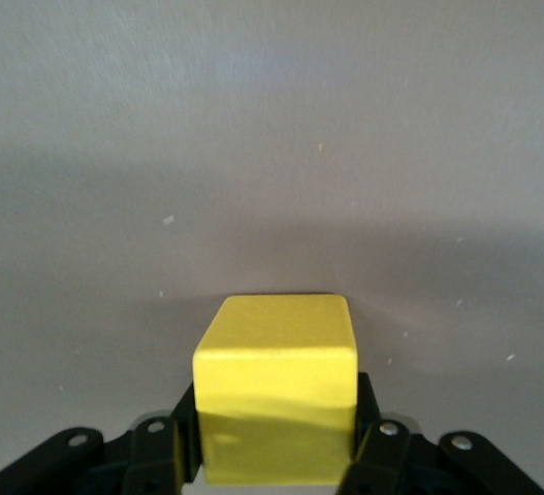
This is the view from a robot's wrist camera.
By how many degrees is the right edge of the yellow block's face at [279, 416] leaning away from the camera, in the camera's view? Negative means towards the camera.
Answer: -4
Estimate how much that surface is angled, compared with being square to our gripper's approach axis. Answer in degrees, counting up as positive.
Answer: -2
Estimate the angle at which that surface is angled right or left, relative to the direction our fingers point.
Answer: 0°
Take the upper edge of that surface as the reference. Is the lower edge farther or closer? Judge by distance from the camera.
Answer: farther
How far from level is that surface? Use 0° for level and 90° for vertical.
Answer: 4°
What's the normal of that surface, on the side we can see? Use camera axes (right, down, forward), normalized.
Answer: [-0.09, 0.15, -0.98]
